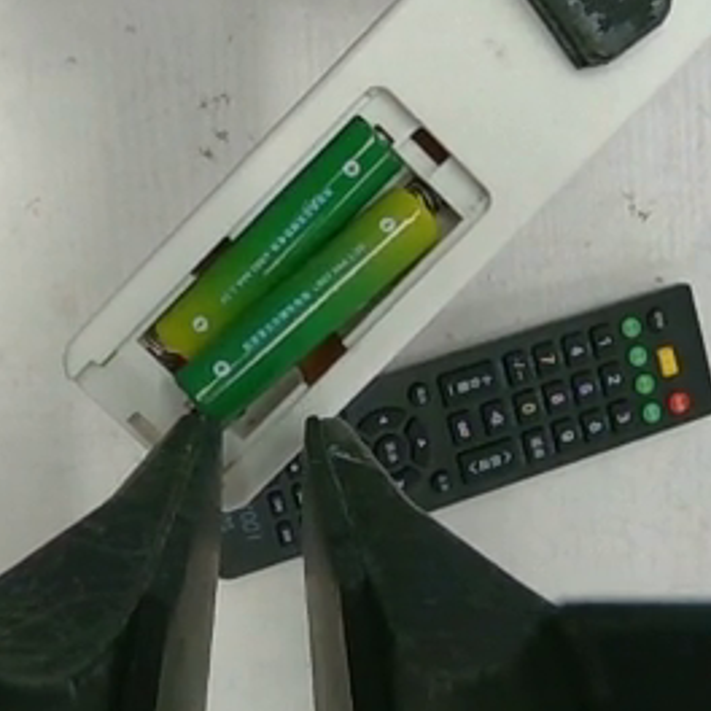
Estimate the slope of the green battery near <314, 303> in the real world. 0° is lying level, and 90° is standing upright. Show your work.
Ends: right <434, 201>; left <195, 404>
Axis, left to right (right, down, forward): [0.76, -0.65, -0.01]
Up: [0.26, 0.06, -0.96]
Result: 9°.
